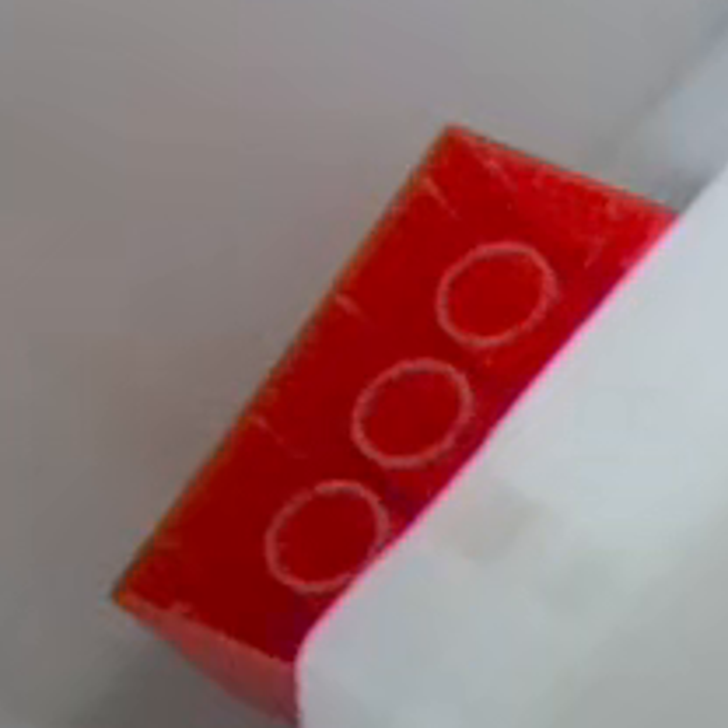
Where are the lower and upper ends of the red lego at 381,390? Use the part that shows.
176,651 and 581,135

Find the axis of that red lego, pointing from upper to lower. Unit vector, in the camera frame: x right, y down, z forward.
[-0.60, 0.77, -0.22]

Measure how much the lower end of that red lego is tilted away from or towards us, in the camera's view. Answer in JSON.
{"direction": "towards", "degrees": 12}

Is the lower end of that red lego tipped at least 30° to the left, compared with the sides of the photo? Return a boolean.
true

